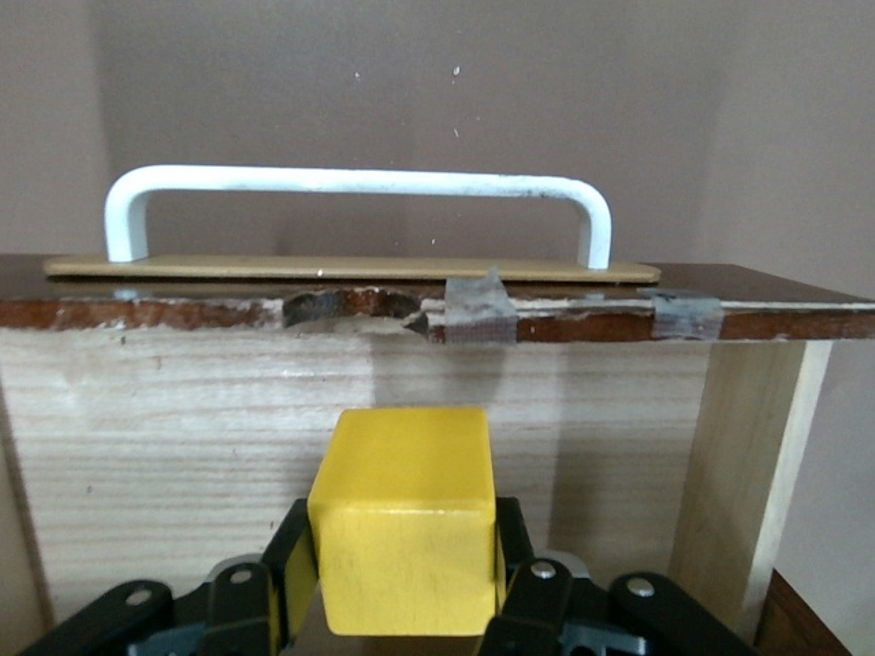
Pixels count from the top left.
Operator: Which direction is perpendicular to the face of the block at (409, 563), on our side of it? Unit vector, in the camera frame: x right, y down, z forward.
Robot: x=-0.06, y=0.32, z=-0.94
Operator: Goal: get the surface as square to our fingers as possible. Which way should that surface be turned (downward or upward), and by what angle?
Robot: Turn it 12 degrees up
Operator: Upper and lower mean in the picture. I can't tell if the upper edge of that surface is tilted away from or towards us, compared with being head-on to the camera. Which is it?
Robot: Towards
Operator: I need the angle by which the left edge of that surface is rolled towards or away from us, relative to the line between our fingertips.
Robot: 4 degrees away
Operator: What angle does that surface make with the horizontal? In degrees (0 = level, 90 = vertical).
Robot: 8 degrees
